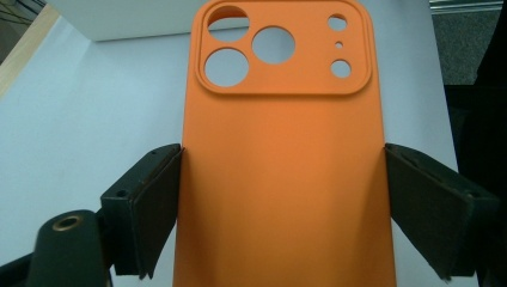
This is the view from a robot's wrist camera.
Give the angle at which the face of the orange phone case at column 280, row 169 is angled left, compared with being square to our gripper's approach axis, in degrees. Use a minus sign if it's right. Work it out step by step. Normal (right, down, forward): x=-0.03, y=-0.20, z=-0.98
Fingers: x=0.00, y=-0.30, z=0.95
Result: 2
